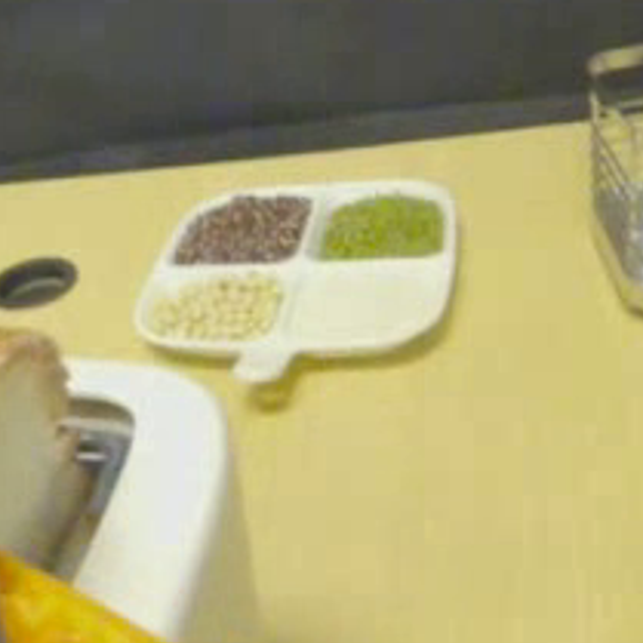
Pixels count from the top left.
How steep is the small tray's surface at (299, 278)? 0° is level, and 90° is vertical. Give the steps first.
Normal (right, down, forward): x=-0.12, y=-0.79, z=-0.60
Up: x=-0.13, y=-0.81, z=-0.57
Result: 2°
